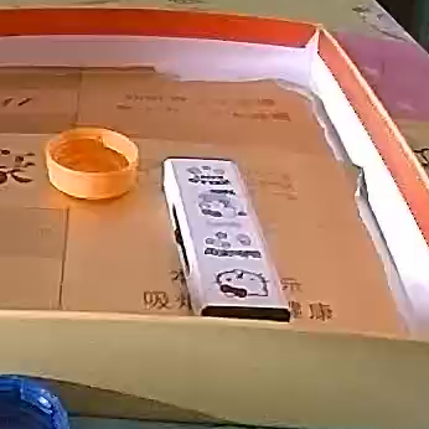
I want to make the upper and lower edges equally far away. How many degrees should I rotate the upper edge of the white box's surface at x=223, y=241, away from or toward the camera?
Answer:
turn it 54° toward the camera
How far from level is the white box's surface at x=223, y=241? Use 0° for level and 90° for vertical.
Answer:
3°
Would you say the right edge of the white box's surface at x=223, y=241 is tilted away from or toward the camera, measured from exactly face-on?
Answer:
away
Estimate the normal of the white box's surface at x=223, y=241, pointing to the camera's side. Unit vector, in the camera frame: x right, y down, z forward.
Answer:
(0.12, -0.82, -0.56)
